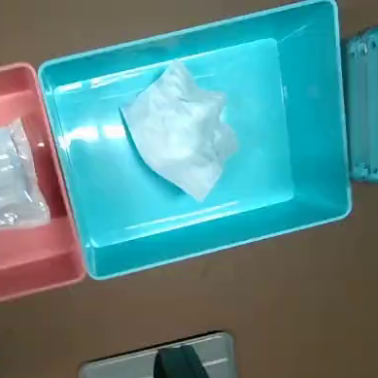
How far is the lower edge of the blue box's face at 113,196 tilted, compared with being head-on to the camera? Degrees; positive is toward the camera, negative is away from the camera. -7
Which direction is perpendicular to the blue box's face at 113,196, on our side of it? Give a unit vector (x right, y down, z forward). x=0.30, y=0.10, z=-0.95
